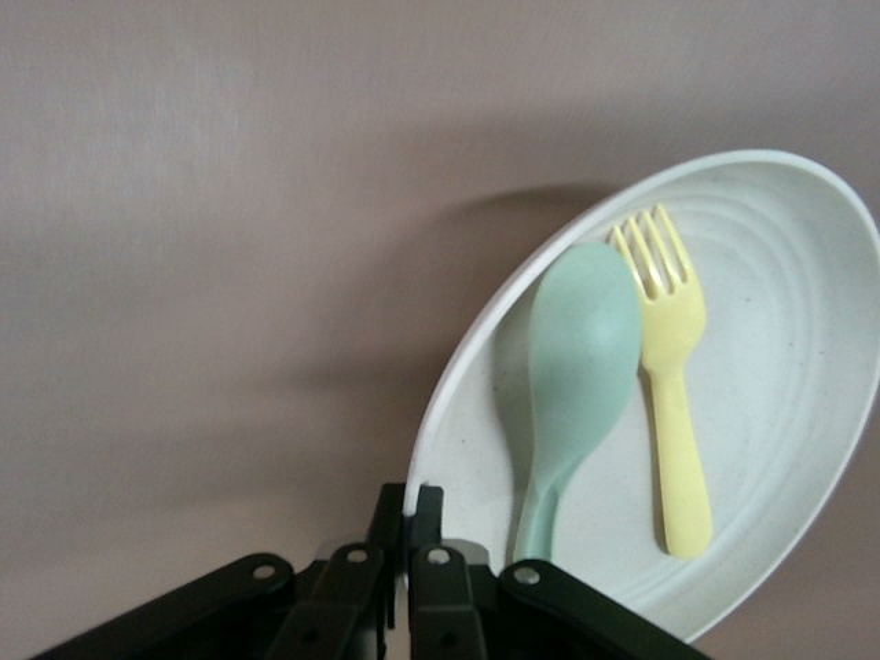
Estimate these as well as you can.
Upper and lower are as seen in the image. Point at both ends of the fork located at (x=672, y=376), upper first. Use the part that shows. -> (x=656, y=205) and (x=688, y=557)
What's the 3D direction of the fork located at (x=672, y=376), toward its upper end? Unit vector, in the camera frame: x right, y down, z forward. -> x=-0.27, y=-0.87, z=-0.42
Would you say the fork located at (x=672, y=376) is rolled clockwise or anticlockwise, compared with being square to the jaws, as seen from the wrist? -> anticlockwise
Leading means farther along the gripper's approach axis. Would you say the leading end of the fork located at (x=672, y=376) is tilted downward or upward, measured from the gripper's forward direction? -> downward
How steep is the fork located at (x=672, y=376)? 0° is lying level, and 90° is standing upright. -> 6 degrees
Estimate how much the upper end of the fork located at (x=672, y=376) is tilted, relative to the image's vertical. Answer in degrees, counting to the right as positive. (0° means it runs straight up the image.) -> -5
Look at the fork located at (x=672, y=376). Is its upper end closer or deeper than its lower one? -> closer
